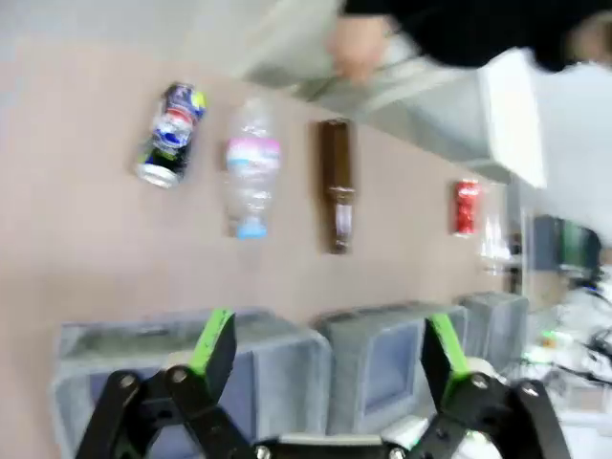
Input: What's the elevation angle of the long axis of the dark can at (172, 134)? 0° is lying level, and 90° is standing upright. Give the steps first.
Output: Ends: upper (190, 84); lower (156, 185)
Axis, lower to upper (right, down, forward): x=0.20, y=-0.97, z=0.15
Up: x=0.60, y=-0.07, z=-0.80
Result: 4 degrees
